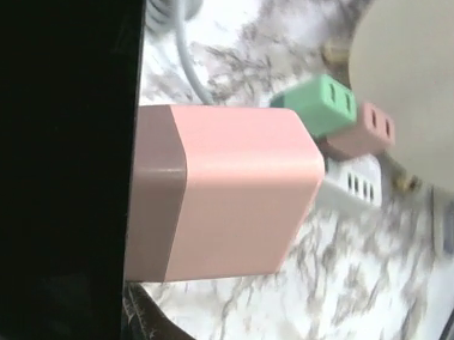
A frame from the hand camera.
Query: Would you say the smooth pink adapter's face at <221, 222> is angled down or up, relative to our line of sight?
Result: Down
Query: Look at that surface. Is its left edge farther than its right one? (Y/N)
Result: N
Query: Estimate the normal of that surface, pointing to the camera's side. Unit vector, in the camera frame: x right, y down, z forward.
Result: (0.31, 0.60, -0.74)
